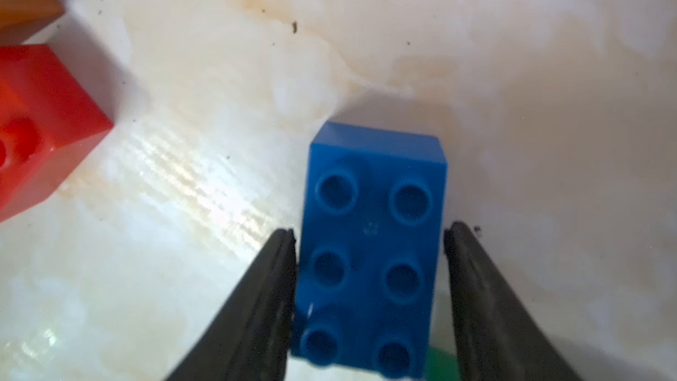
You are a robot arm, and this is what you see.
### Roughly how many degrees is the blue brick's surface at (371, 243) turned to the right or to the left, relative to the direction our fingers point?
3 degrees to the left.

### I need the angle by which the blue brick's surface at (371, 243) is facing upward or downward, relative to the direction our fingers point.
28 degrees upward.

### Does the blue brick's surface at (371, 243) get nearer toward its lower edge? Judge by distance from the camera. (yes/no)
No.

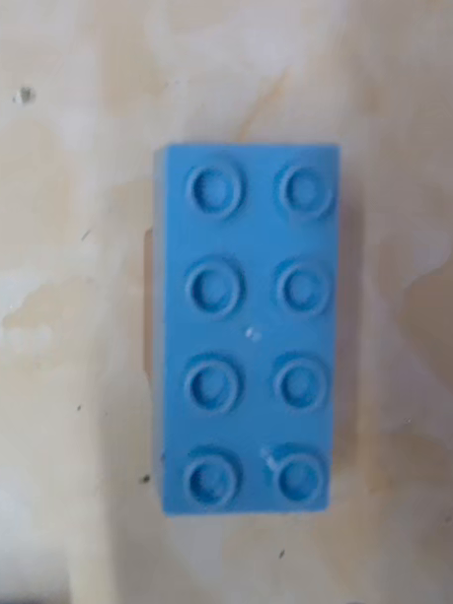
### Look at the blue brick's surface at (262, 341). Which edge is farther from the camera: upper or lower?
The lower edge.

